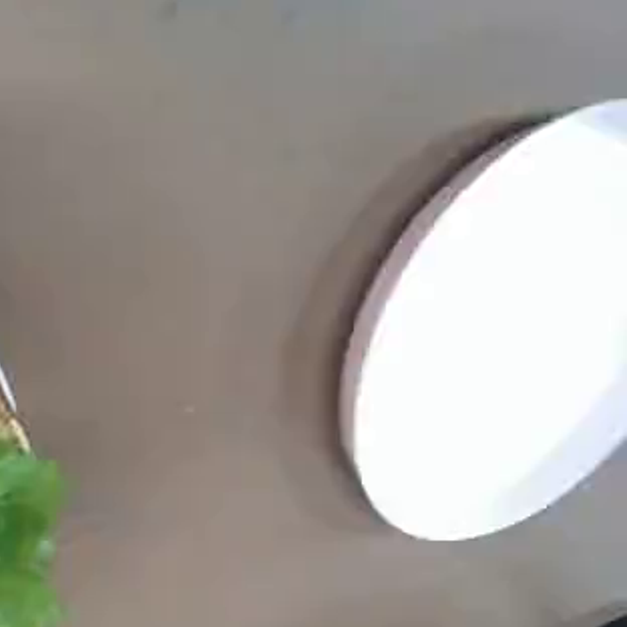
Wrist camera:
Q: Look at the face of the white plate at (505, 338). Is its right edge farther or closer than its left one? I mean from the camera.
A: farther
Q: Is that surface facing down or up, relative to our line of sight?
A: down
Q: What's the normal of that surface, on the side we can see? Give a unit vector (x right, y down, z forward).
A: x=0.64, y=0.27, z=-0.72
